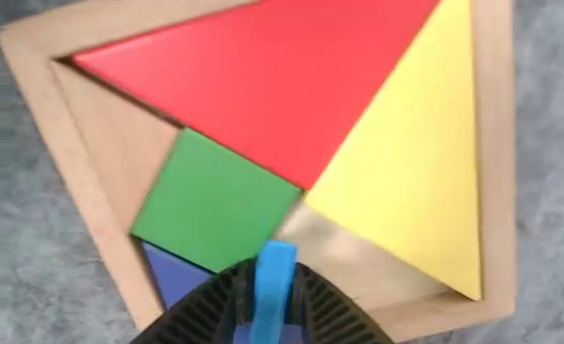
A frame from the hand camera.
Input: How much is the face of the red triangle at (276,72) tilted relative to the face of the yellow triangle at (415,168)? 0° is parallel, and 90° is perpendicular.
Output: 1 degree.
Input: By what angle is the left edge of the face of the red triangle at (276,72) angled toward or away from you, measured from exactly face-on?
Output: Toward me by 5 degrees.
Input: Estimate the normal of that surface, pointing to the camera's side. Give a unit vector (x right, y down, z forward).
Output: x=0.10, y=0.25, z=-0.96
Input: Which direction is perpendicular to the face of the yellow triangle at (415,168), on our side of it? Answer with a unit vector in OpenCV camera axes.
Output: x=0.11, y=0.26, z=-0.96
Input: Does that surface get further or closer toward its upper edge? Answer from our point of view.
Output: Closer.
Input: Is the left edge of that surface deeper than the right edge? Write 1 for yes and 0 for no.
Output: 0
